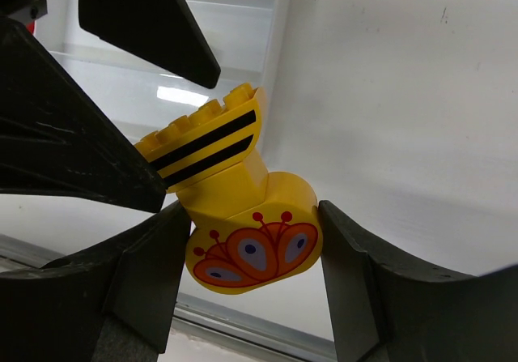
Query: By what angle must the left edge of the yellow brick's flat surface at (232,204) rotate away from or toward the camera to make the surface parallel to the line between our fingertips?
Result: Turn it 3 degrees toward the camera
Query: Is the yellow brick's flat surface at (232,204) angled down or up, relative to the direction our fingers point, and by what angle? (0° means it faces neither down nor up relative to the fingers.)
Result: 29 degrees up
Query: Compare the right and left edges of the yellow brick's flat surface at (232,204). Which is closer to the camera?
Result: Right
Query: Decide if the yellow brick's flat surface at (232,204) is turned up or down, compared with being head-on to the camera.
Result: Down
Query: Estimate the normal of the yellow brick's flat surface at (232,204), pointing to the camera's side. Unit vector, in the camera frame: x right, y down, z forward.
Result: x=-0.07, y=0.39, z=-0.92
